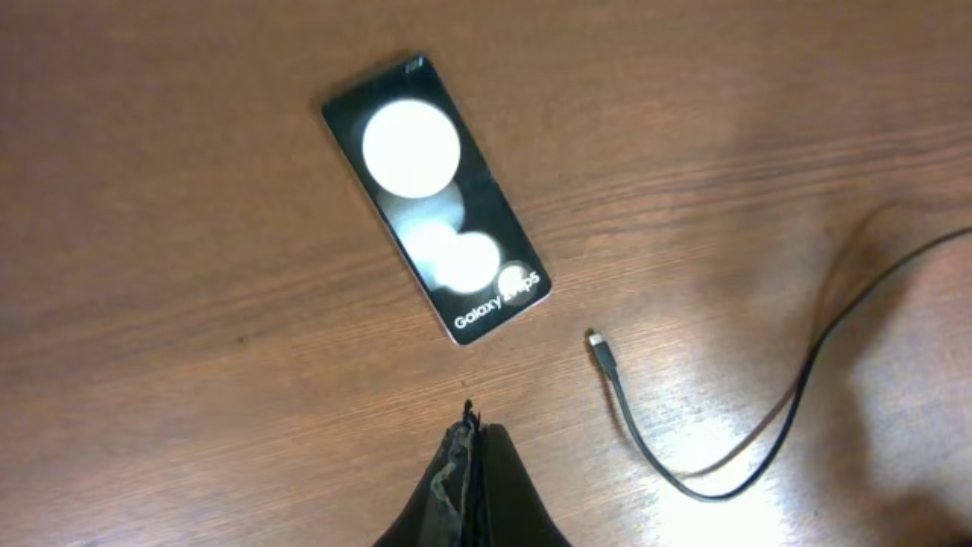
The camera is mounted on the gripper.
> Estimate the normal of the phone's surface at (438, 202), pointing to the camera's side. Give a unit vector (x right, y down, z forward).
(0.19, 0.03, -0.98)
